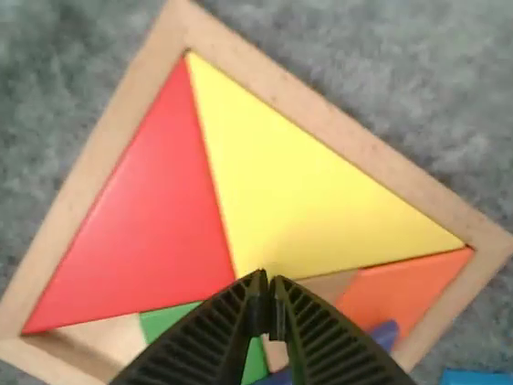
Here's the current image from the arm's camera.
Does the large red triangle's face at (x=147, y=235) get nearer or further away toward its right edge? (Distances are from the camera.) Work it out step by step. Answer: Normal (right, down, forward): x=-0.08, y=0.21, z=-0.97
Result: nearer
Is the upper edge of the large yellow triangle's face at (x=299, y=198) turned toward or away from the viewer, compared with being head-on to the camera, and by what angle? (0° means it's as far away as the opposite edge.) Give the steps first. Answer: Normal (right, down, forward): x=-0.09, y=0.21, z=-0.97
Result: 13 degrees toward the viewer
